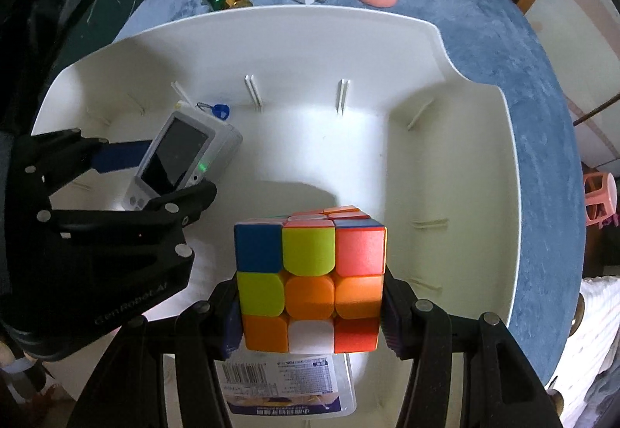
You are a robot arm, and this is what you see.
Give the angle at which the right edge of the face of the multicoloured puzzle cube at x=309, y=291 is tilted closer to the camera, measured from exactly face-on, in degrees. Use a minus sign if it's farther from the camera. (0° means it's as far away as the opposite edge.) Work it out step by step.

Normal (right, down, forward): (-0.05, 0.09, -1.00)
Result: 3

